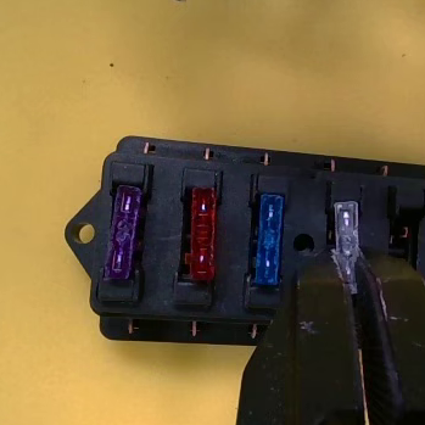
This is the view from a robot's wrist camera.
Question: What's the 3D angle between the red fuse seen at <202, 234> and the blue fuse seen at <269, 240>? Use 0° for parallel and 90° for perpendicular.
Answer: 4°

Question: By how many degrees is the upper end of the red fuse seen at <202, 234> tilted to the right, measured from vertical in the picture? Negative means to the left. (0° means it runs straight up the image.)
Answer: 3

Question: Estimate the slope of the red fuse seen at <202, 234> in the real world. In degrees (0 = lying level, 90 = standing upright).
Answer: 2°

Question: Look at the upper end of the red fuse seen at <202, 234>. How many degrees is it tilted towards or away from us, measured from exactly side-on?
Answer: 2° away

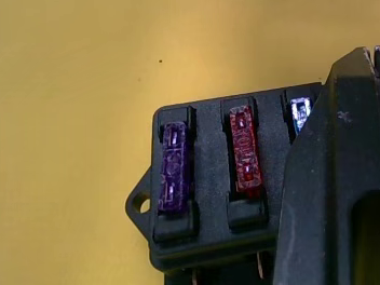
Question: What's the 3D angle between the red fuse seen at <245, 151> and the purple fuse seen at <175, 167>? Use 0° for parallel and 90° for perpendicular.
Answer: 2°

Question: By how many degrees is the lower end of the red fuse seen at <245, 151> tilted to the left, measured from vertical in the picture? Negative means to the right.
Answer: -8

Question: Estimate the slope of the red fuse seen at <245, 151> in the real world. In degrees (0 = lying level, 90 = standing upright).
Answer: 6°

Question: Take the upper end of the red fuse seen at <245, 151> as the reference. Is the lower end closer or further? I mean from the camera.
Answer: Closer

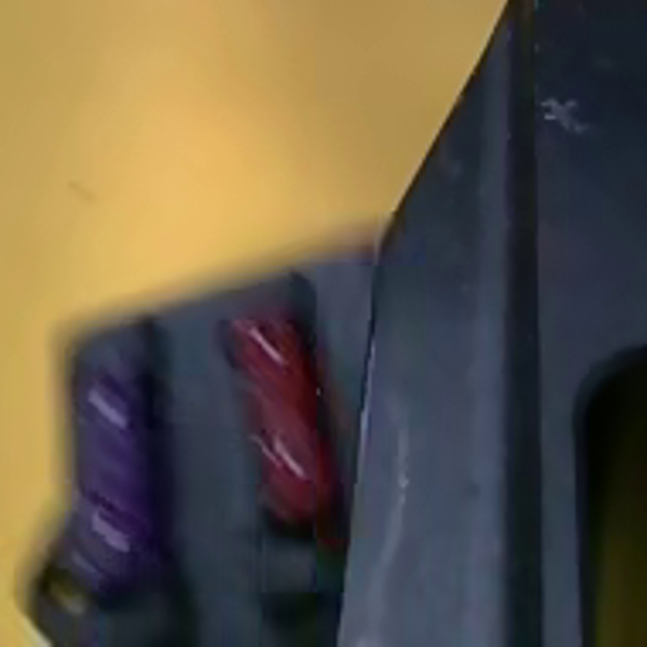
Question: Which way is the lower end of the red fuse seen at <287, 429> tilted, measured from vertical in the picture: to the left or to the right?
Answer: Right

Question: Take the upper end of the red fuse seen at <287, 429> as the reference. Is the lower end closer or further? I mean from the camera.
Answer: Closer

